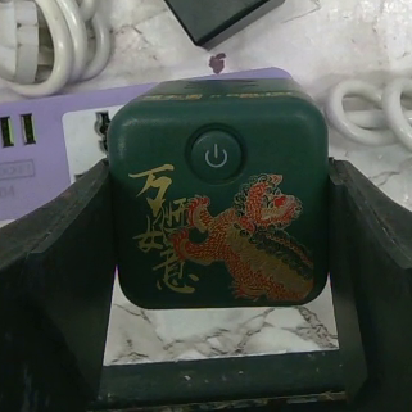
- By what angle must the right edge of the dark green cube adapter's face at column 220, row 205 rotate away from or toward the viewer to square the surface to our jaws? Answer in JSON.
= {"turn": "toward", "degrees": 1}
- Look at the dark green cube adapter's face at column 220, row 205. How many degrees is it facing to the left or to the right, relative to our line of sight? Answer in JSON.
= {"direction": "left", "degrees": 3}
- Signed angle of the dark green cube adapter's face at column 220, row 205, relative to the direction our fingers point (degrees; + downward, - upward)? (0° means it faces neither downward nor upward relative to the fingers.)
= -45
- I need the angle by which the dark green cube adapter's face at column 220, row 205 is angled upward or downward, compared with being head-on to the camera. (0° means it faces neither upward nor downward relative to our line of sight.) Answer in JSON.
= {"direction": "down", "degrees": 15}
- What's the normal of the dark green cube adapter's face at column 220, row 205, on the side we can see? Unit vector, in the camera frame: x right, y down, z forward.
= [-0.08, 0.27, -0.96]
